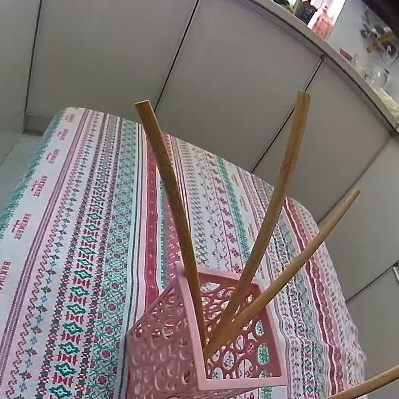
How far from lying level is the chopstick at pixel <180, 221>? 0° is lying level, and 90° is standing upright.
48 degrees
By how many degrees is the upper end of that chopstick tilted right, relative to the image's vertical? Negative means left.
-14
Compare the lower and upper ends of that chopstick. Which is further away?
lower
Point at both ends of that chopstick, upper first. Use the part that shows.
<140, 101> and <202, 346>
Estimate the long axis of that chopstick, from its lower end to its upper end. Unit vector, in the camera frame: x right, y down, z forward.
[-0.18, -0.92, -0.36]
